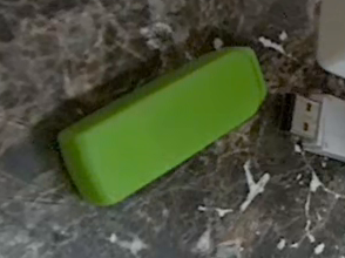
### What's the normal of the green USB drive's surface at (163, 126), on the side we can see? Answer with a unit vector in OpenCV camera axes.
(0.69, 0.03, -0.73)

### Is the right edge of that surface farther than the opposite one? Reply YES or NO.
YES

